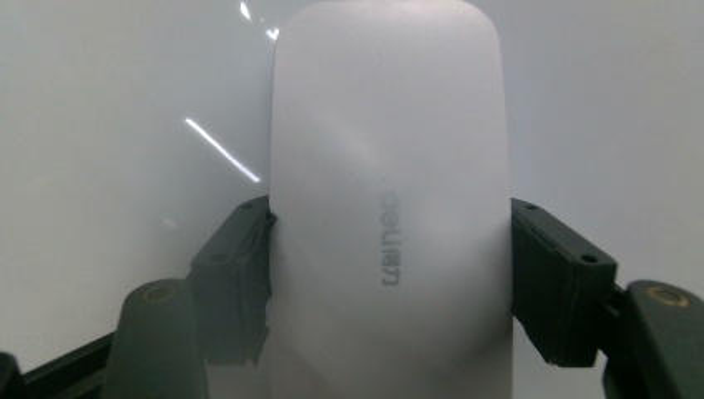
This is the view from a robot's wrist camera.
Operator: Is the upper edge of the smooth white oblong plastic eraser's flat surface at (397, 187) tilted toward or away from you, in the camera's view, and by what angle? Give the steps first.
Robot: Normal (right, down, forward): [-0.02, -0.07, -1.00]
Result: 6 deg away from me
